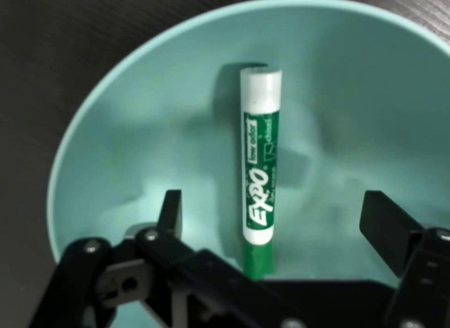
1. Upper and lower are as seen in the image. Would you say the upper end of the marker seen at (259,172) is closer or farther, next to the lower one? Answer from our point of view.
Closer.
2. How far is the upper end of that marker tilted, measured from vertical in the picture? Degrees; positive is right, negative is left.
1
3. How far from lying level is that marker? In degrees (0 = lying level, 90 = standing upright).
0 deg.
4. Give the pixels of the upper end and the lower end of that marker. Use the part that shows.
(261,66) and (256,278)
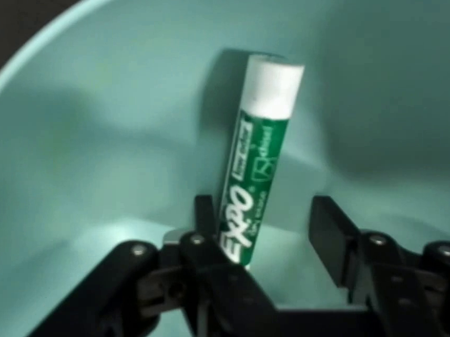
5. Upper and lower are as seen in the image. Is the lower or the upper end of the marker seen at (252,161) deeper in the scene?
Lower.
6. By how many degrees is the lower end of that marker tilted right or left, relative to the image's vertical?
Left by 13 deg.
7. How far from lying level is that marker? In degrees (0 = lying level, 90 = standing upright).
0 deg.
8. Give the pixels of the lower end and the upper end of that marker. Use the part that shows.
(230,262) and (276,56)
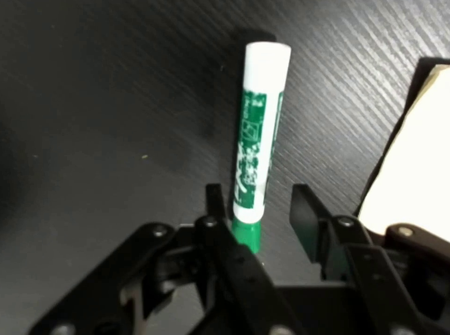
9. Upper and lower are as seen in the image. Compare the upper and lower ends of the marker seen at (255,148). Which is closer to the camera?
Upper.
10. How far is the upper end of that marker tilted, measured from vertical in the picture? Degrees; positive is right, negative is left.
8
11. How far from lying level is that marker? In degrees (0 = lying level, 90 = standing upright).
0 deg.
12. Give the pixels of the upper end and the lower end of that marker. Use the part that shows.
(269,41) and (241,250)
